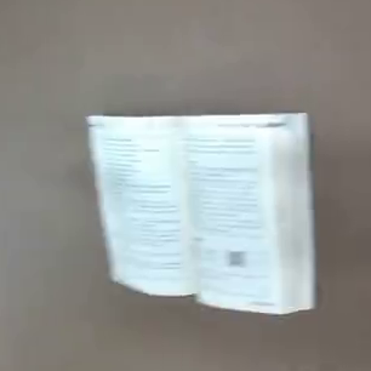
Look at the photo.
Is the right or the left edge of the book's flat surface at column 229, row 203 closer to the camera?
the right edge

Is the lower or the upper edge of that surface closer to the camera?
the upper edge

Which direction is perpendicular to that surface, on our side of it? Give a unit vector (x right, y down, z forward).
[-0.63, 0.14, -0.77]

